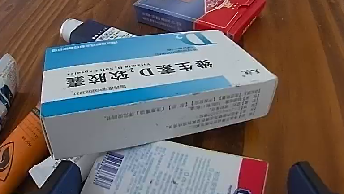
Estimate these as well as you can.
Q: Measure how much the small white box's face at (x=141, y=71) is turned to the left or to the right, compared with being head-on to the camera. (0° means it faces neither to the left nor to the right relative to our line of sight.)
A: 0 deg
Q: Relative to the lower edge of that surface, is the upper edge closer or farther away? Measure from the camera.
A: farther away
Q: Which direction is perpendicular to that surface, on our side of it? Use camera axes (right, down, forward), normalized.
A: [0.06, -0.78, -0.62]
